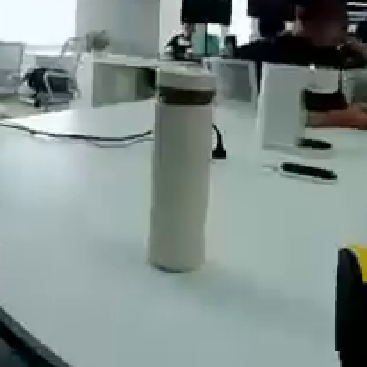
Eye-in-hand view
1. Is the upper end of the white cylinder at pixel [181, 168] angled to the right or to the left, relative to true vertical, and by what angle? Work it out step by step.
Ends: upper [185, 67]; lower [175, 269]
Axis, lower to upper (right, down, forward): [0.05, -0.92, -0.40]
Up: [0.07, -0.92, -0.38]
Result: 1 deg left
